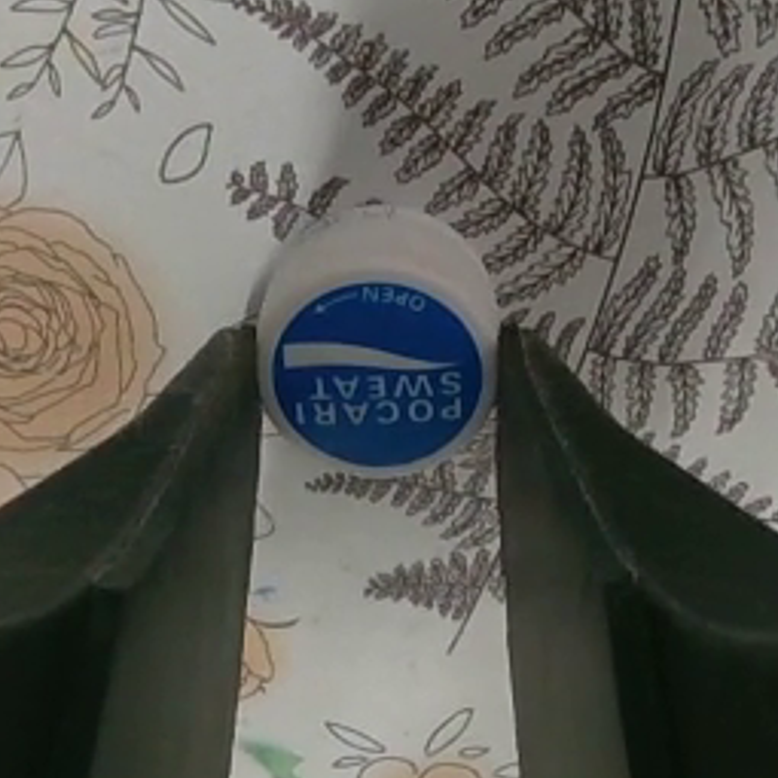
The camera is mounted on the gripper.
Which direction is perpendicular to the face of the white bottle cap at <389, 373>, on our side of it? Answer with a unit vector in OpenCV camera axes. x=0.01, y=0.47, z=-0.88
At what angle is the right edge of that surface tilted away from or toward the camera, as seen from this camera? 0 degrees
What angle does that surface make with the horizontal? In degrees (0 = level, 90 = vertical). 3 degrees
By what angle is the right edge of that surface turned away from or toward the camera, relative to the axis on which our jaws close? Away by 1 degree
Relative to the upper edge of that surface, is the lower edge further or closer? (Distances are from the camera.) Further
